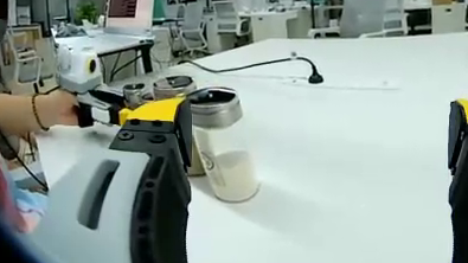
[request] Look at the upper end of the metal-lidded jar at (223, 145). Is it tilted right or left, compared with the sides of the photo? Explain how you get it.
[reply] Ends: upper (213, 87); lower (238, 200)
Result: left
